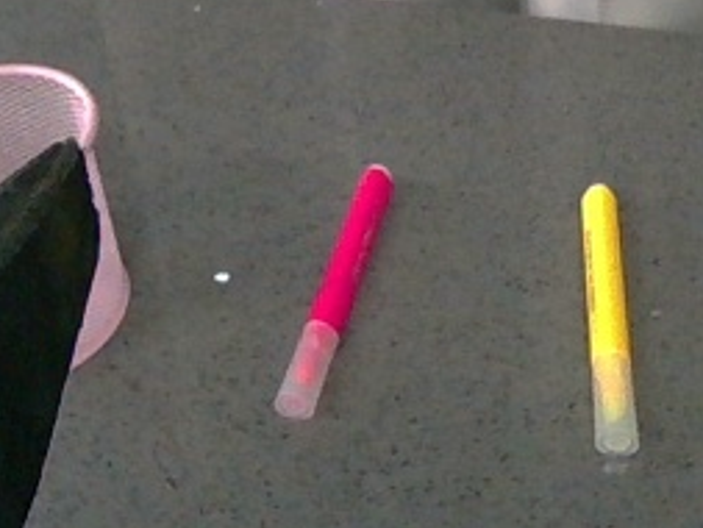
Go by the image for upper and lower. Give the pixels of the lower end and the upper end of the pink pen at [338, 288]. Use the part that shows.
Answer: [291, 419] and [383, 165]
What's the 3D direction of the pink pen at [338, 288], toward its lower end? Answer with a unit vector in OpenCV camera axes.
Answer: [-0.27, 0.74, -0.62]
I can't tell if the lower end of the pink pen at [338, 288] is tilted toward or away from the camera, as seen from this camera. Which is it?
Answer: toward
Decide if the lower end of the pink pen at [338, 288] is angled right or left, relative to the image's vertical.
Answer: left
